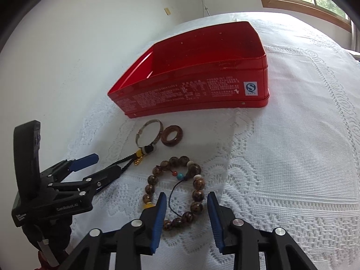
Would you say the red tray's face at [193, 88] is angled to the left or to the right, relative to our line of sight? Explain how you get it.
Normal (right, down, forward): [-0.27, 0.81, -0.51]
Result: to the left
